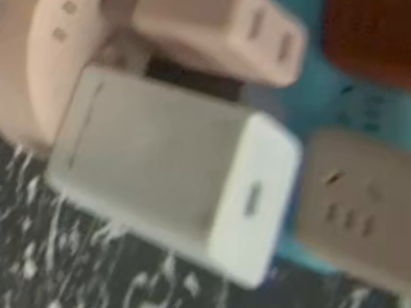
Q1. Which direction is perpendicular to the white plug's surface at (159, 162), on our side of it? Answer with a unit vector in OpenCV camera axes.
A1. x=-0.46, y=-0.28, z=-0.84

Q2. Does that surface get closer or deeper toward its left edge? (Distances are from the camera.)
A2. deeper

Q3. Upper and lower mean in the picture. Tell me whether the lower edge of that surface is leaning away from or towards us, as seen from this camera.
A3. towards

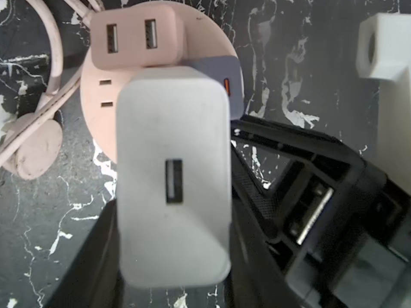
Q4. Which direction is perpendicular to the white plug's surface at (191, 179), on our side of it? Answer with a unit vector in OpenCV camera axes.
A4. x=0.13, y=0.30, z=-0.94

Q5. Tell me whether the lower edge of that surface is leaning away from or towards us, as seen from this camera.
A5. away

